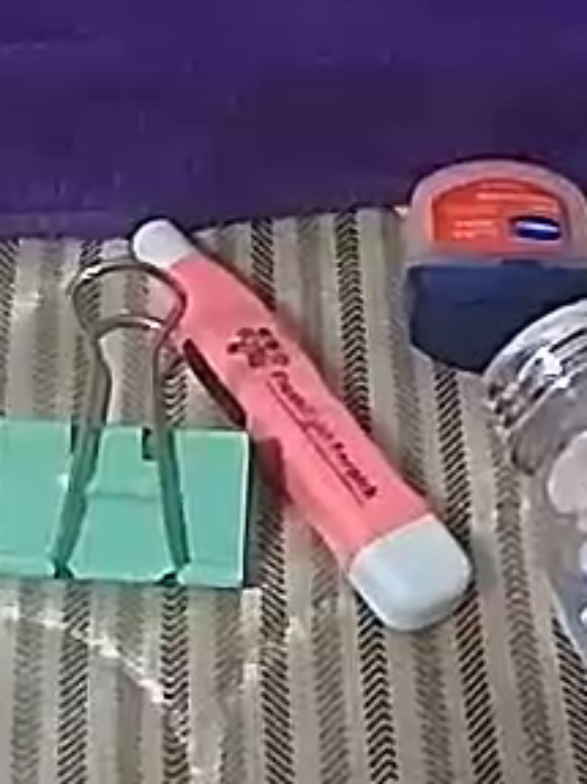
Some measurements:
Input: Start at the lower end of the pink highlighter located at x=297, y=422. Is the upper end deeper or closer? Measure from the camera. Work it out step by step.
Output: Ends: upper x=149, y=222; lower x=447, y=620
Axis, lower to upper (right, down, forward): [-0.55, -0.73, 0.41]
Result: deeper
